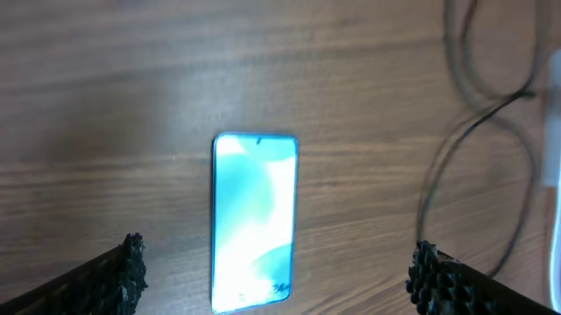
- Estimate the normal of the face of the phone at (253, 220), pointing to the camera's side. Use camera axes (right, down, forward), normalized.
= x=0.37, y=0.11, z=-0.92
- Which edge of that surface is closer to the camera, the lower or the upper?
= the upper edge
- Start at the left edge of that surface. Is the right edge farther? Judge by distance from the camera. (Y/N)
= Y
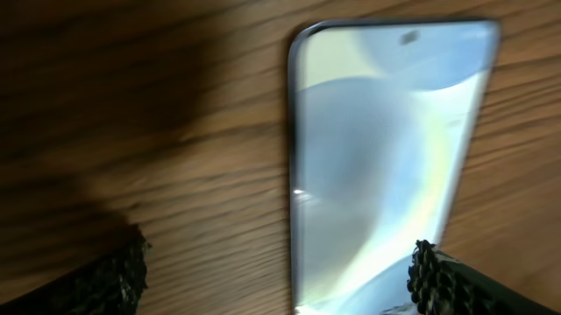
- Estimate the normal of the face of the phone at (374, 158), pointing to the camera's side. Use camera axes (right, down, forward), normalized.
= x=0.33, y=0.40, z=-0.85
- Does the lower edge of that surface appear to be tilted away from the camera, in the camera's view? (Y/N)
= Y
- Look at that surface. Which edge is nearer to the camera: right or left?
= the left edge
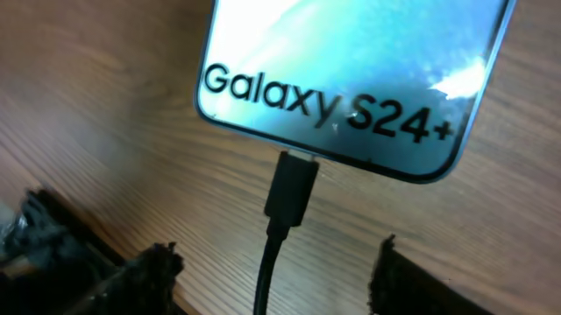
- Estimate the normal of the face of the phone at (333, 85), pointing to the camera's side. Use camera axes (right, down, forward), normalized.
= x=-0.19, y=0.10, z=-0.98
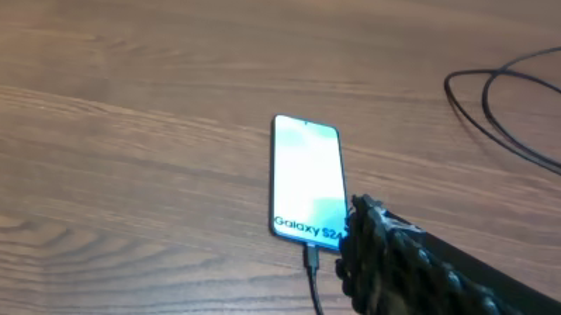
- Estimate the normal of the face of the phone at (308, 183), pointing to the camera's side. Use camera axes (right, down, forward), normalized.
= x=0.31, y=-0.61, z=-0.73
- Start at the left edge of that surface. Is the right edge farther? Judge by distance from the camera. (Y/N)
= Y
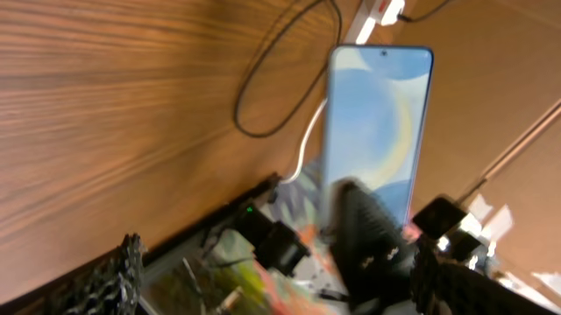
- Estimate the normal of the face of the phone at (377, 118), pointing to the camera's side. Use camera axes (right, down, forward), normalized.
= x=0.02, y=0.30, z=-0.95
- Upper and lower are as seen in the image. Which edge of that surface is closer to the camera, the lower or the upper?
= the upper edge
